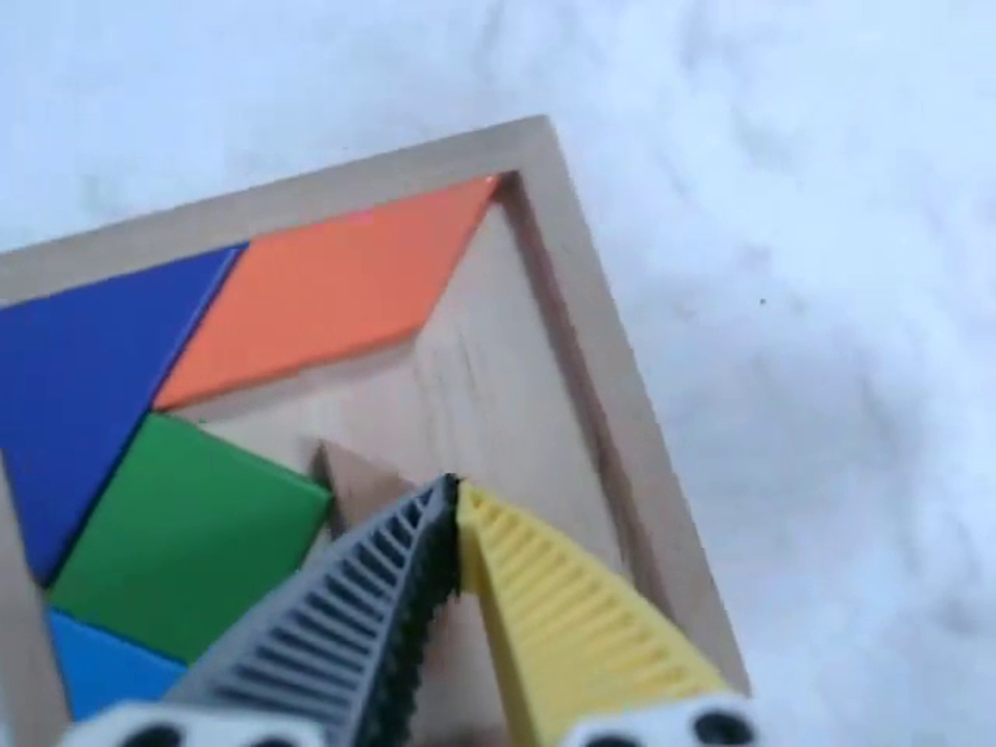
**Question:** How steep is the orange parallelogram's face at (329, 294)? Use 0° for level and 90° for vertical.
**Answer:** 1 degree

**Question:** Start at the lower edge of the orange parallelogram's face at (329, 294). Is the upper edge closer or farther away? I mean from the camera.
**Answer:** farther away

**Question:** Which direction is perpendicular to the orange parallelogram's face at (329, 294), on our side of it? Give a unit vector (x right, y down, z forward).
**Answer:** x=0.14, y=-0.14, z=-0.98

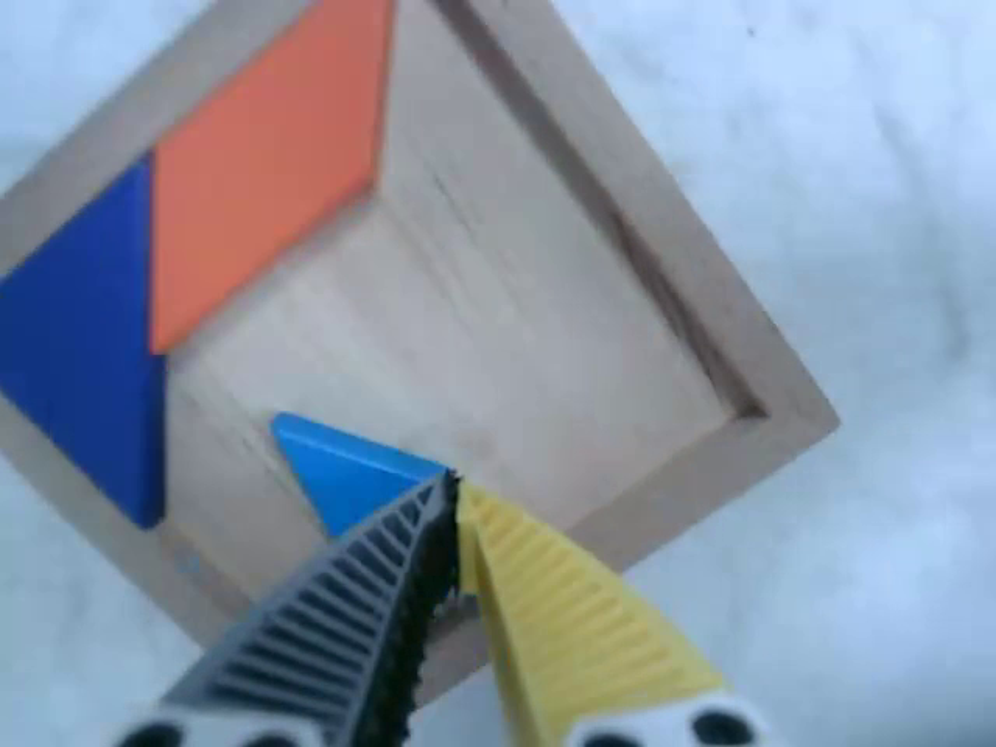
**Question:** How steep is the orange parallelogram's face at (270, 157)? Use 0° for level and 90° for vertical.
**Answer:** 0 degrees

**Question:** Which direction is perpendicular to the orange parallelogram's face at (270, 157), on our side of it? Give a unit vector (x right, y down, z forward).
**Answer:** x=0.01, y=0.23, z=-0.97

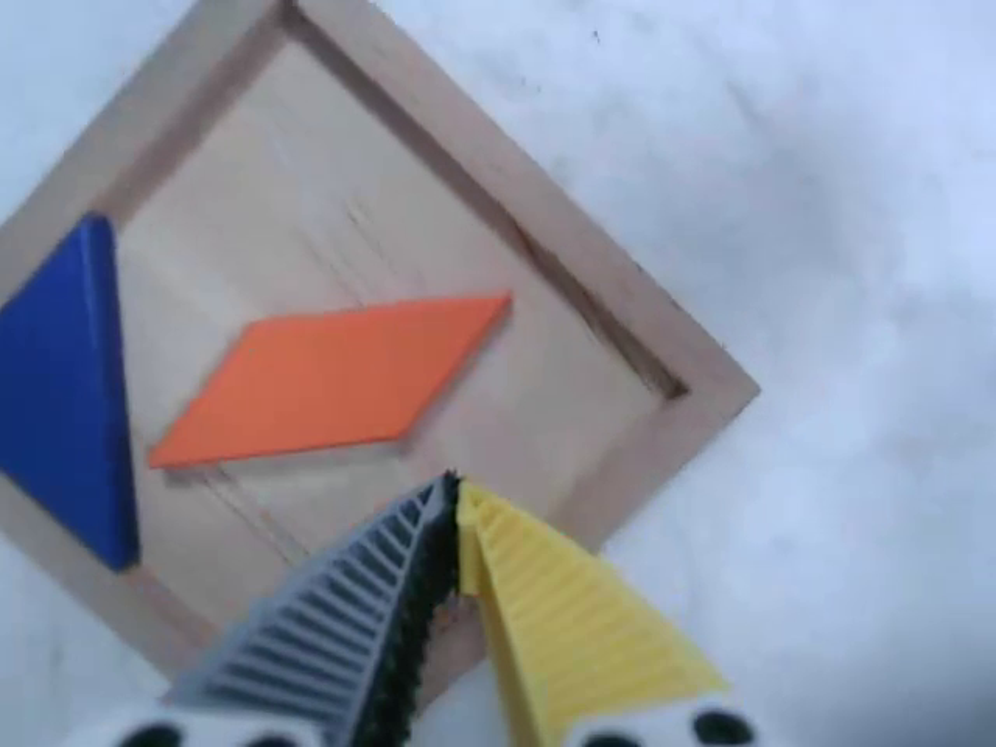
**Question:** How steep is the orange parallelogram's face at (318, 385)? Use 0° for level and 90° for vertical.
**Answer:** 3 degrees

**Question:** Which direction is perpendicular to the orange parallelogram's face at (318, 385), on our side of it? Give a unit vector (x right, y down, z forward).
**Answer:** x=-0.05, y=0.07, z=-1.00

